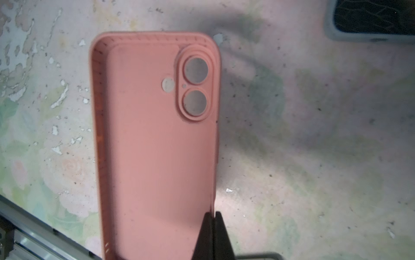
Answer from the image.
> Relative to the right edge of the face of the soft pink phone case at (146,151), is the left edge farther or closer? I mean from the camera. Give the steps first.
Normal (right, down, forward): x=-0.18, y=0.15, z=-0.97
Result: Farther
